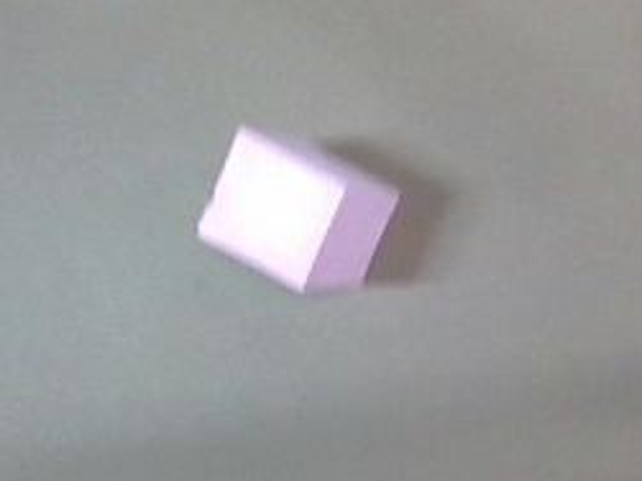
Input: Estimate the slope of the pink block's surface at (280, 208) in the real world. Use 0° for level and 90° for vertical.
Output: 2 degrees
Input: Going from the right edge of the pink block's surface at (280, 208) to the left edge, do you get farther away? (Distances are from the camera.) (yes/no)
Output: Yes
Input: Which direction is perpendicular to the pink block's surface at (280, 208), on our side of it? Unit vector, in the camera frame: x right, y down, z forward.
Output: x=-0.48, y=-0.02, z=-0.88
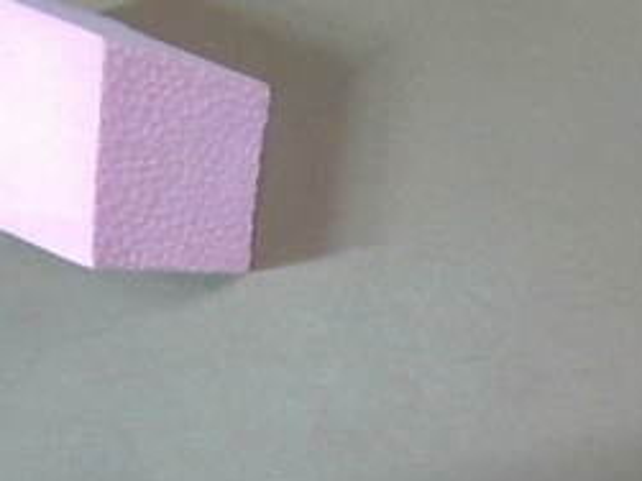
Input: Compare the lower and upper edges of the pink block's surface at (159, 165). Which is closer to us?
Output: The upper edge
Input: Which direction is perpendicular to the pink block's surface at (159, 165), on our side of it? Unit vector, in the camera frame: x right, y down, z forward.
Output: x=0.77, y=0.24, z=-0.59
